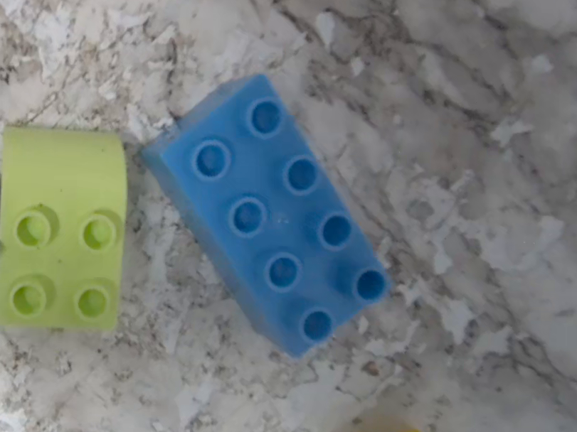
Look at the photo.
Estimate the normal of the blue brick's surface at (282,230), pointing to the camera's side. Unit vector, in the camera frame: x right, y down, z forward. [0.53, 0.11, -0.84]
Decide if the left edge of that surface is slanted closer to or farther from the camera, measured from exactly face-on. Closer
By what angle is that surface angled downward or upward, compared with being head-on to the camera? 9 degrees down
